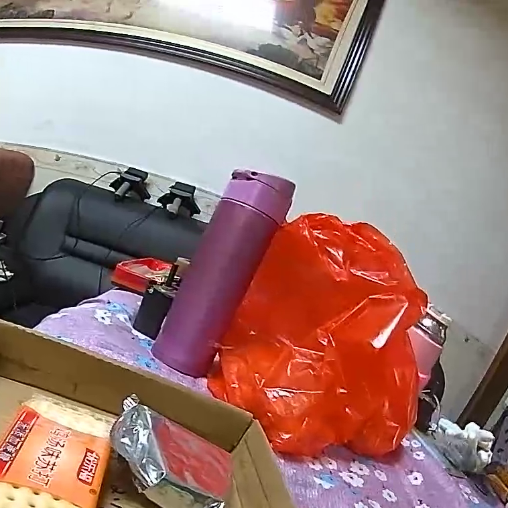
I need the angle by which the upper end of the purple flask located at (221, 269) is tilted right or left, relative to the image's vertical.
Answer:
right by 25 degrees
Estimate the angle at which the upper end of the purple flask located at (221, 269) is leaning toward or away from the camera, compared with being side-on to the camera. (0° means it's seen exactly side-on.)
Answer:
away from the camera by 3 degrees
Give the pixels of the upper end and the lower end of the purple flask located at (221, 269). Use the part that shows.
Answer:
(269, 169) and (174, 369)
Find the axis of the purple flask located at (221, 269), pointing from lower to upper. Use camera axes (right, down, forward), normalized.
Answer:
[0.43, -0.90, 0.12]
